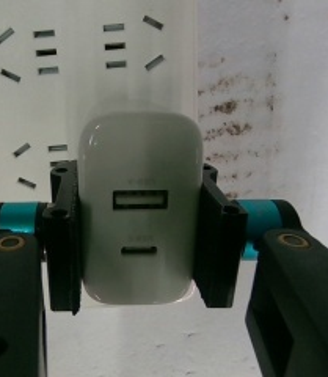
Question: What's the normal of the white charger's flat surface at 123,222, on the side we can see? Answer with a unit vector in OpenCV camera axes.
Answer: [0.18, 0.25, -0.95]

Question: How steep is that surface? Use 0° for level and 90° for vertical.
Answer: 4°.

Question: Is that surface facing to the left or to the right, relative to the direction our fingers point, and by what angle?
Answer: To the left by 1°.

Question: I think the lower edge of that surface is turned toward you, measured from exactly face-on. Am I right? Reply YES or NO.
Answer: NO

